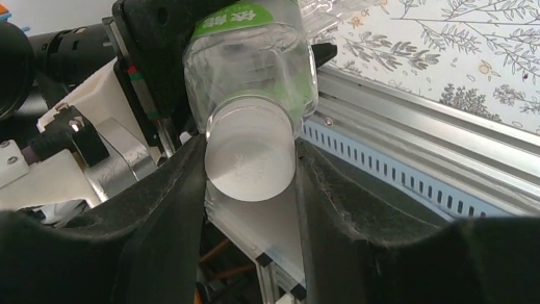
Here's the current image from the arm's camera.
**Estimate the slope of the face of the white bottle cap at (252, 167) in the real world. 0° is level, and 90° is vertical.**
50°

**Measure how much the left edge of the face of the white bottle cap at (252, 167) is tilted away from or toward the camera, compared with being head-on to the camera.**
away from the camera by 5°

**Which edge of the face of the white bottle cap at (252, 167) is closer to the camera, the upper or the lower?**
the upper edge

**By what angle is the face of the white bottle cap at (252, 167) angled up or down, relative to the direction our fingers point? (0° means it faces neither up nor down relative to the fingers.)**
up by 32°

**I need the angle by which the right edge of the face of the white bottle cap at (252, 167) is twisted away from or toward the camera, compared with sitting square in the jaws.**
toward the camera by 4°

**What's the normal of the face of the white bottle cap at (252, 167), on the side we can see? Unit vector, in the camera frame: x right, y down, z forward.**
x=-0.03, y=0.43, z=-0.90

